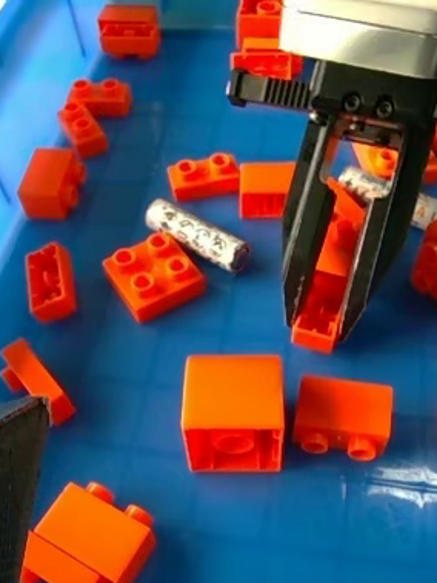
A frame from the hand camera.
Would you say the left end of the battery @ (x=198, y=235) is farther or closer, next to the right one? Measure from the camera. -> farther
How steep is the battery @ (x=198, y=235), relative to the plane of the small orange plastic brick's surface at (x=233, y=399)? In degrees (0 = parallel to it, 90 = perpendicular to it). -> 0 degrees
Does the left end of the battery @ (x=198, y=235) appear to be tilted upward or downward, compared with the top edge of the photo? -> up
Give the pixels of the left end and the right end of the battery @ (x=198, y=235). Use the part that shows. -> (x=148, y=207) and (x=246, y=262)
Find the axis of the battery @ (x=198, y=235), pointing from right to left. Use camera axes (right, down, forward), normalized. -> x=-0.77, y=-0.46, z=0.44
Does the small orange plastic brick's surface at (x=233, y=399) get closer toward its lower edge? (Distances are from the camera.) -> yep
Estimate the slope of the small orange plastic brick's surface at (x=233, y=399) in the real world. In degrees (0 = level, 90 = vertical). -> 1 degree
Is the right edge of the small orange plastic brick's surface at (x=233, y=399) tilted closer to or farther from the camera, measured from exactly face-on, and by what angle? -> 2 degrees closer
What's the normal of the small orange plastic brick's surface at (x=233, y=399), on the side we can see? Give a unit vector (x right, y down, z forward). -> x=-0.05, y=-0.65, z=-0.76
